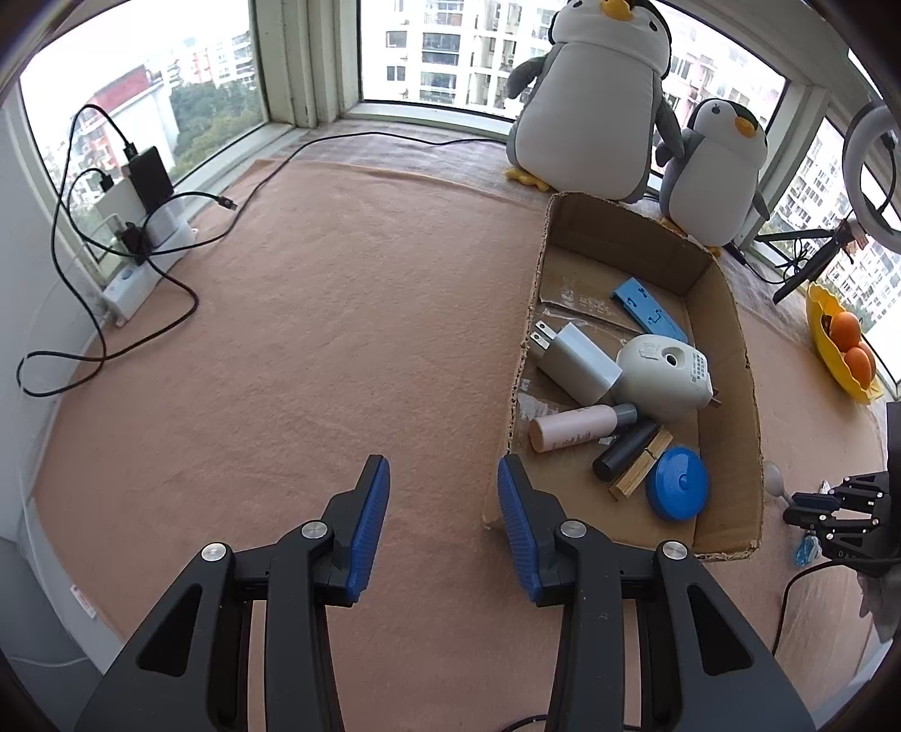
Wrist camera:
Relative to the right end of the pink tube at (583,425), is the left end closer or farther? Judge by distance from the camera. closer
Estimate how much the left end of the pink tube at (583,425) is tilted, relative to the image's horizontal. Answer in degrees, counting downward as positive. 14
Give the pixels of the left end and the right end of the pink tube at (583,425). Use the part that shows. (529,438) and (636,411)
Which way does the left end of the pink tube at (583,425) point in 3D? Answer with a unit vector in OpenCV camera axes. [-0.96, 0.13, -0.23]
